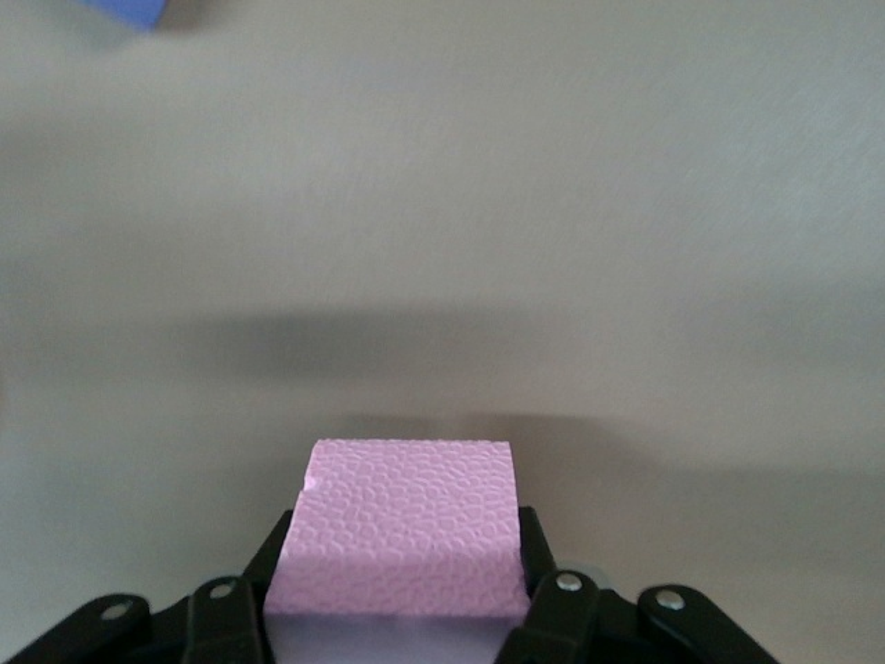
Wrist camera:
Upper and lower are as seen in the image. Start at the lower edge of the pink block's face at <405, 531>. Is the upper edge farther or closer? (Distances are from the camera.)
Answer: farther
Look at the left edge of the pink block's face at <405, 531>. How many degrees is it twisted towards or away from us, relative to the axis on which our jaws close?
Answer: 2° towards
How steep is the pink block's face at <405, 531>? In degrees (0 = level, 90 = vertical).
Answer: 72°
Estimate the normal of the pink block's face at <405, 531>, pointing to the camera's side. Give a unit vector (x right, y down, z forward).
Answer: x=0.02, y=-0.89, z=-0.46
